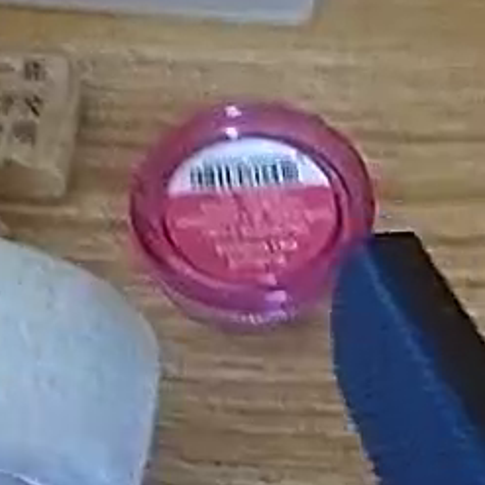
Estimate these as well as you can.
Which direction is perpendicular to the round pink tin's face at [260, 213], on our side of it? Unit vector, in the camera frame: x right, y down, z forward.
x=0.02, y=-0.53, z=-0.85

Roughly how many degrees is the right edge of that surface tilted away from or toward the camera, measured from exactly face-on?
2° away from the camera

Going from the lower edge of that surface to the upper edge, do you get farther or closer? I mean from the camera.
farther

